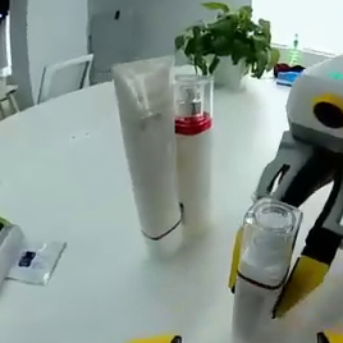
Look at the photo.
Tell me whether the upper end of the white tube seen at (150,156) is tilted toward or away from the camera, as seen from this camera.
toward
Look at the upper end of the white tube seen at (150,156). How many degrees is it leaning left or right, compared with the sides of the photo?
left by 6 degrees
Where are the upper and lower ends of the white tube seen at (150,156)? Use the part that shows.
(143,59) and (165,253)
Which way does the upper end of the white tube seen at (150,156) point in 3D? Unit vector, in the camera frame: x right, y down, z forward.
[-0.09, -0.89, -0.45]
